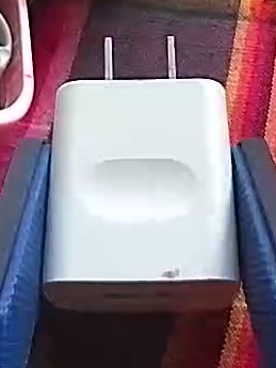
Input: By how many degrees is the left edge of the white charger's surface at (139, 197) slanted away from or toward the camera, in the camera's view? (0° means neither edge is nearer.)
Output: away by 1°
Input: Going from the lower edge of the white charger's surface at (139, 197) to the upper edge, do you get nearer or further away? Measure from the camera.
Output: further away
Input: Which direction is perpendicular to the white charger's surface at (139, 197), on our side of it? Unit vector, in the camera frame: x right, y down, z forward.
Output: x=-0.02, y=-0.38, z=-0.92
